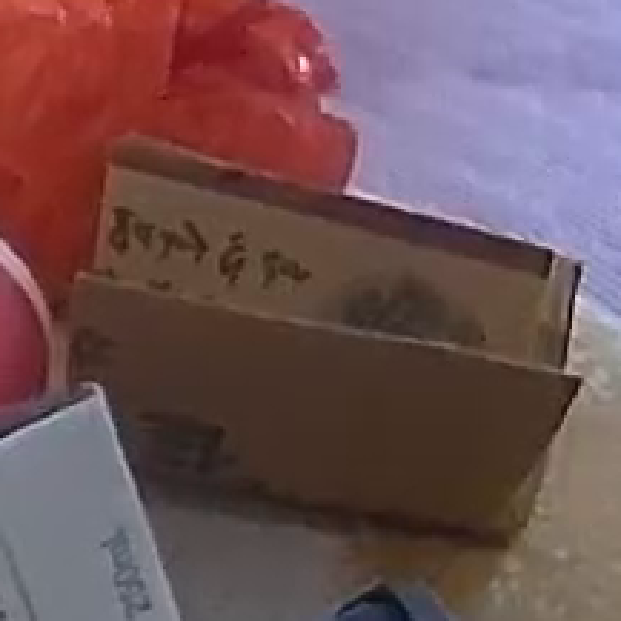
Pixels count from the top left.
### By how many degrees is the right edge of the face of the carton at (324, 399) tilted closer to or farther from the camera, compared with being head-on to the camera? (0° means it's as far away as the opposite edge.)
1° closer to the camera

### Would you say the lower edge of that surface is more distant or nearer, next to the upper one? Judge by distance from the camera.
more distant

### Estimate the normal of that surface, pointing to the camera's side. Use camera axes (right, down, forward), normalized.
[-0.01, 0.71, -0.71]

